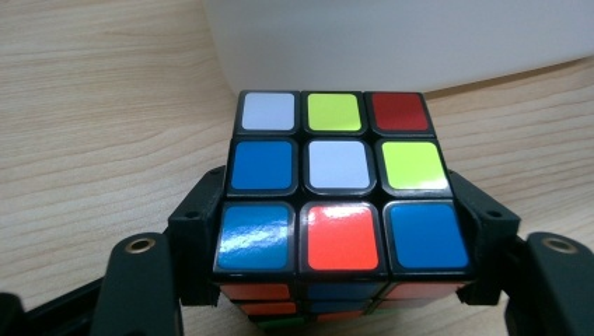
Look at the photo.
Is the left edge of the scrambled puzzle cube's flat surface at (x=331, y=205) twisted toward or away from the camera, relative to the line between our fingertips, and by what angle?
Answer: 0°
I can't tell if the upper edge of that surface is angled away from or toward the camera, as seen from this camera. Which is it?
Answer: Away from the camera
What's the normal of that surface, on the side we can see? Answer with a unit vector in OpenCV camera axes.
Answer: x=0.00, y=-0.57, z=-0.82
